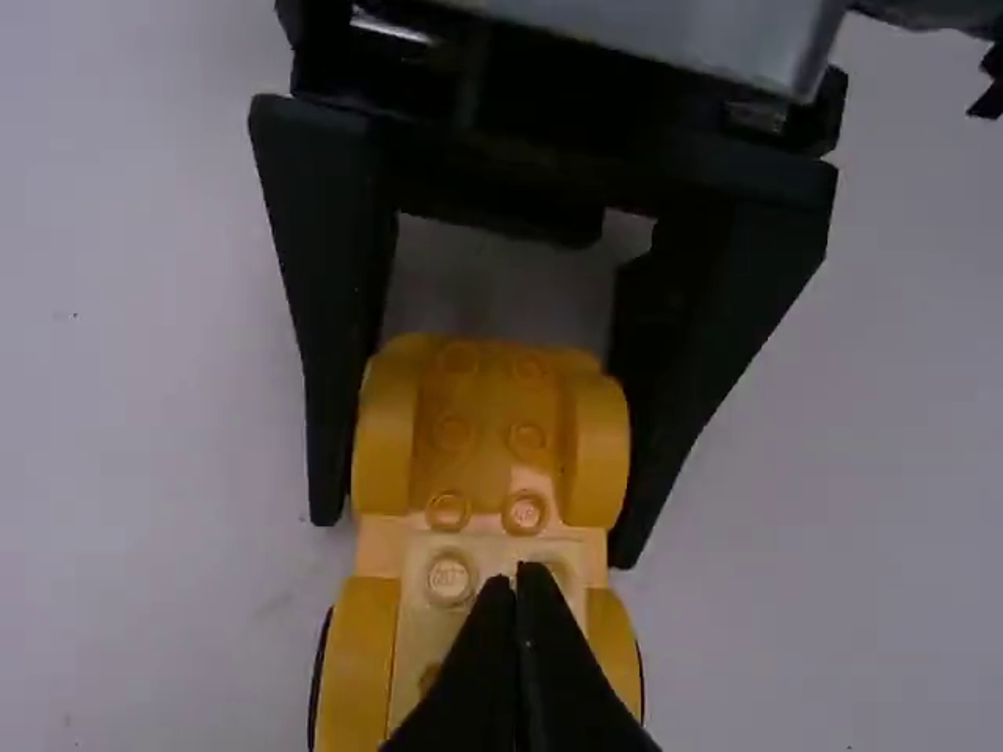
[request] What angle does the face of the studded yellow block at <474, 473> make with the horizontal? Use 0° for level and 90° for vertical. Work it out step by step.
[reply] Normal (right, down, forward): x=0.11, y=-0.36, z=-0.92
Up: x=0.13, y=-0.39, z=-0.91
Result: 2 deg.
